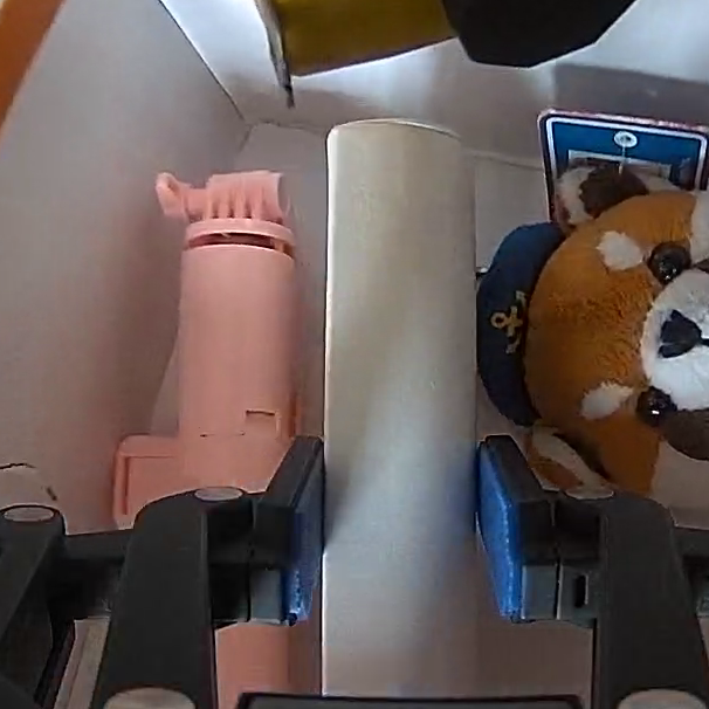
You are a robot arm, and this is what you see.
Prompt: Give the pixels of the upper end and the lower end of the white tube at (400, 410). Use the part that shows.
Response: (396, 120) and (404, 697)

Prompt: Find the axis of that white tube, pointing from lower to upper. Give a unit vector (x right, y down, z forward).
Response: (-0.01, -1.00, 0.04)

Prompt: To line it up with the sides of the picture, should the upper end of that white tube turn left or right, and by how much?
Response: turn it 1 deg right

